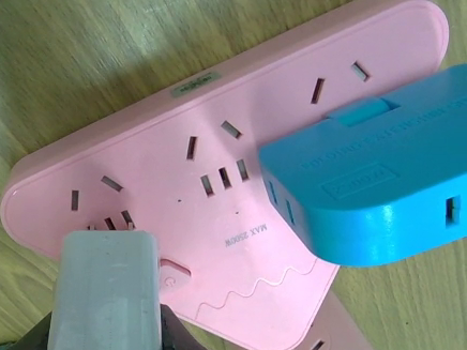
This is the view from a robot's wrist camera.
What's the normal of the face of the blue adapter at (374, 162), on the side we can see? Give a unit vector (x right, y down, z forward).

[-0.34, -0.83, -0.45]

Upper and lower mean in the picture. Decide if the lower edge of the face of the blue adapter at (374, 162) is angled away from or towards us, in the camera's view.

Towards.

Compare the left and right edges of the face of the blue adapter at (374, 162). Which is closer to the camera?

Right.

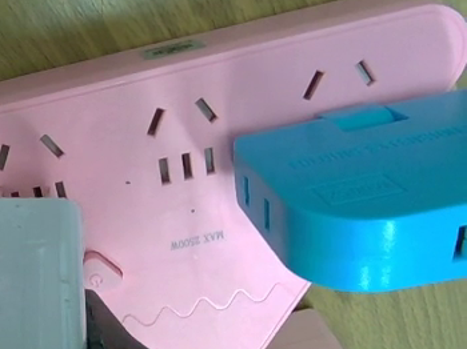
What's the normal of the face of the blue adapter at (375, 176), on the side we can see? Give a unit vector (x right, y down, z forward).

[-0.04, -0.89, -0.46]

